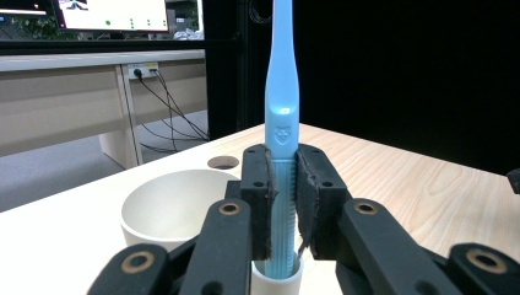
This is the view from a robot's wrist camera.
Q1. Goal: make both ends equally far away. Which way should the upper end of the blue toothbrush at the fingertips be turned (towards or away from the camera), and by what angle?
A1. Turn it 10 degrees away from the camera

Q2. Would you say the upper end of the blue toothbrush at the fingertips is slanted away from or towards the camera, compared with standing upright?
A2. Away from the camera

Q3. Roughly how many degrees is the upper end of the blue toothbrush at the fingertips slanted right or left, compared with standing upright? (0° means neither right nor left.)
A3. 4 degrees left

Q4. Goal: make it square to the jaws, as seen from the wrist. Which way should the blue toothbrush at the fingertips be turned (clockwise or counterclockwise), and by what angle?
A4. Turn it 2 degrees clockwise

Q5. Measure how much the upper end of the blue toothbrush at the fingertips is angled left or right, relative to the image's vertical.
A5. 1 degree left

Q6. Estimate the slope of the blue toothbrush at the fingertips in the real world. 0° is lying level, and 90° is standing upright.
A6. 76 degrees

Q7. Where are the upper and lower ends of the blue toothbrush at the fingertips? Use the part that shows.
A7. column 281, row 0 and column 285, row 278

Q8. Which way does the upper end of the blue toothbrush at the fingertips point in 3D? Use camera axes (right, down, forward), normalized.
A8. x=-0.03, y=-0.99, z=-0.16

